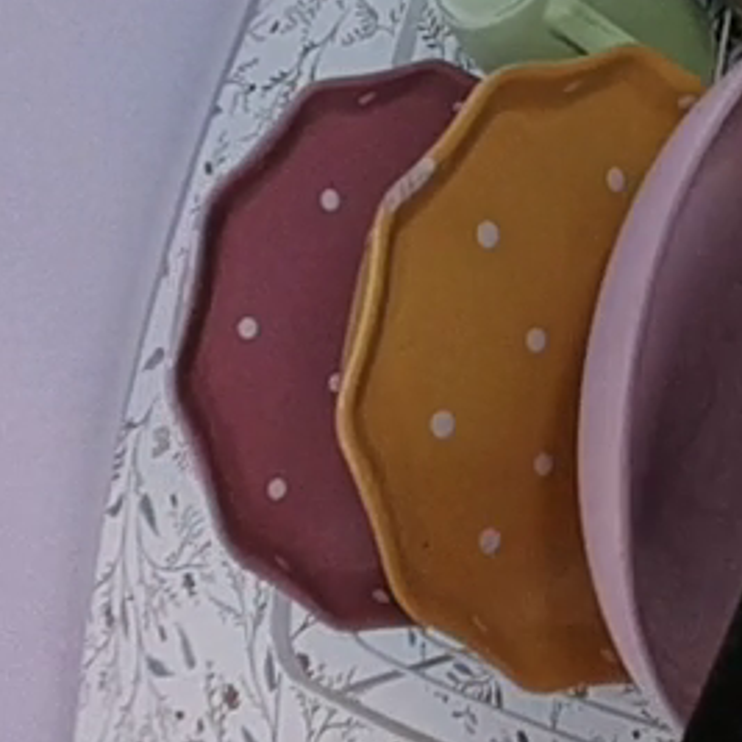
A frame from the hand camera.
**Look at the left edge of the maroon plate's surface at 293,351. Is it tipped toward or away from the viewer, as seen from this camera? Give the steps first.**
Normal (right, down, forward): (0.59, 0.13, -0.80)
Result: Toward the viewer.

